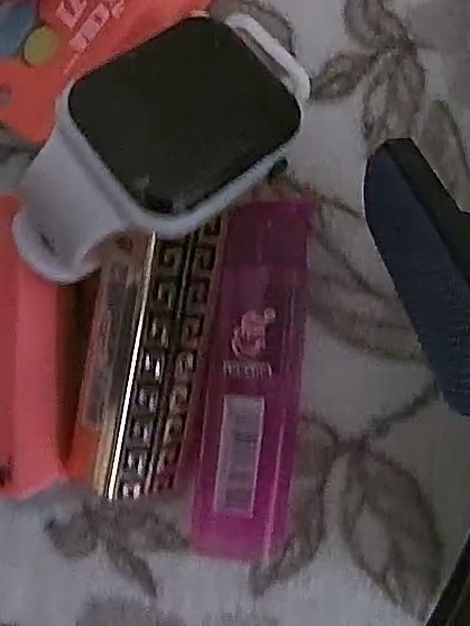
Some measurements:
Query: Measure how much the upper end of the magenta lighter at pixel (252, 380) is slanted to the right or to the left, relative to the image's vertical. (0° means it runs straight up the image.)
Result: 7 degrees to the right
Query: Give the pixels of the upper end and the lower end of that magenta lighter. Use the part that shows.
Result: (271, 197) and (227, 557)
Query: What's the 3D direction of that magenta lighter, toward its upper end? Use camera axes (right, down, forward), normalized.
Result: (0.09, -1.00, -0.01)
